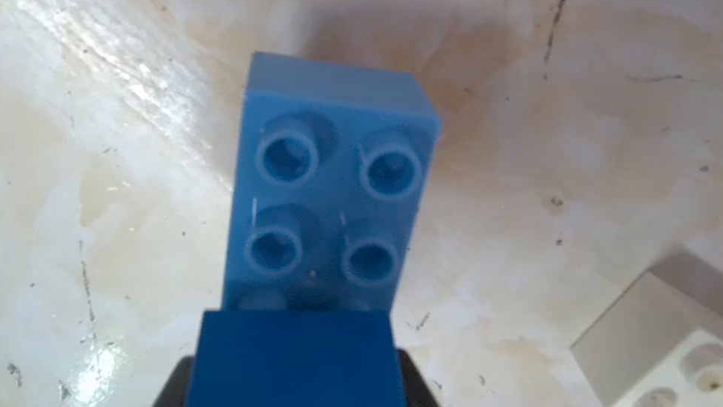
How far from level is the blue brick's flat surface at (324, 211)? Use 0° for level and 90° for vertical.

3°

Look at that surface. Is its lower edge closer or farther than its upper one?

Farther

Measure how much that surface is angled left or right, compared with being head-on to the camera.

4° right

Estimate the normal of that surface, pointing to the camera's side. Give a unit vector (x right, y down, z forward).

x=0.13, y=0.47, z=-0.87

